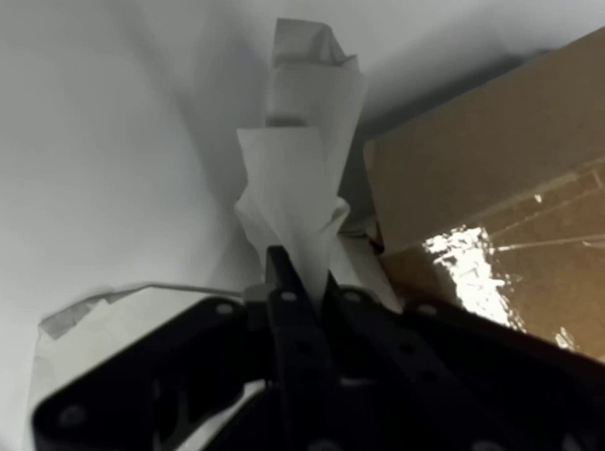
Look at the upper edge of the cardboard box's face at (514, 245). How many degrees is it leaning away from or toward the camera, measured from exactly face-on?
toward by 5 deg
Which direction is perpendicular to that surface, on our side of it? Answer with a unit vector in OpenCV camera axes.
[0.03, 0.04, -1.00]
